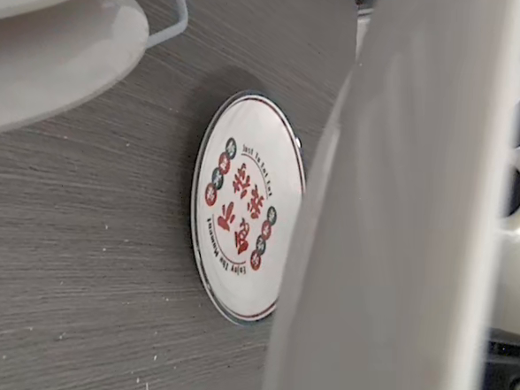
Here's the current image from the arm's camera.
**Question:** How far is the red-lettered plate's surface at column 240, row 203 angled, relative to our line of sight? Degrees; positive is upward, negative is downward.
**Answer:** -1

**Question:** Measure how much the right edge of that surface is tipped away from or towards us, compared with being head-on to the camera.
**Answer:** away from us by 58 degrees

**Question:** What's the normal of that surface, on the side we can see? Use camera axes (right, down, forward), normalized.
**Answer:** x=0.87, y=0.00, z=-0.50

